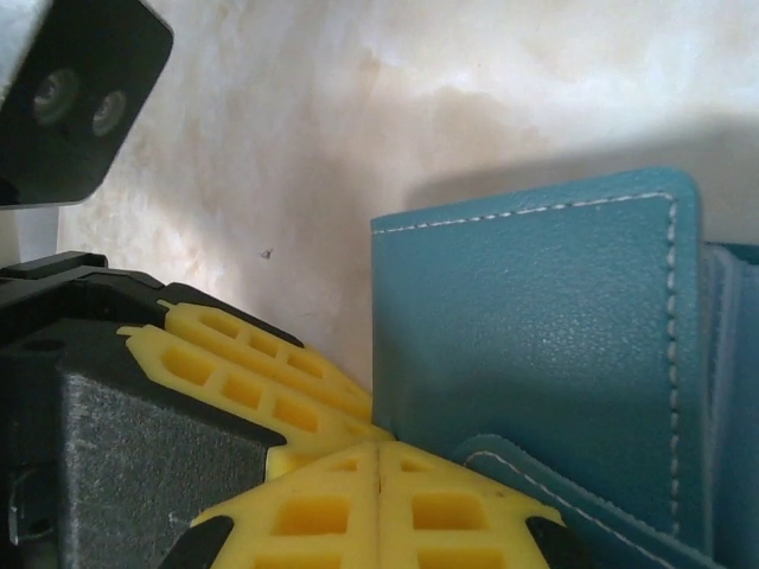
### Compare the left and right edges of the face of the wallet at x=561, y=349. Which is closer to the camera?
The right edge

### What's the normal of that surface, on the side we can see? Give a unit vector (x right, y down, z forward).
[-0.79, 0.04, -0.62]

